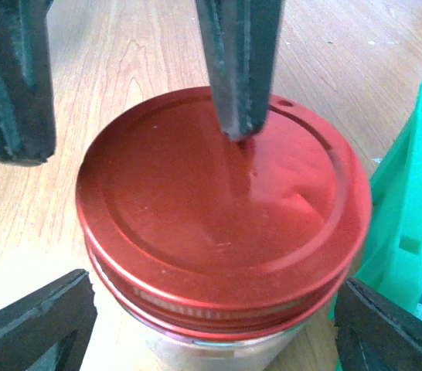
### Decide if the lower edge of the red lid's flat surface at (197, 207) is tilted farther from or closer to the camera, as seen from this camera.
Closer.

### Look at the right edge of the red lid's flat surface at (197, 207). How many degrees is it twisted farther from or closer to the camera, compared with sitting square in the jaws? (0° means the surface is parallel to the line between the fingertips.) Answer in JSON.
{"direction": "farther", "degrees": 2}

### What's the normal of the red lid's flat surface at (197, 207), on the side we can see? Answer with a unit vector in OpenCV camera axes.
x=0.02, y=-0.59, z=-0.81

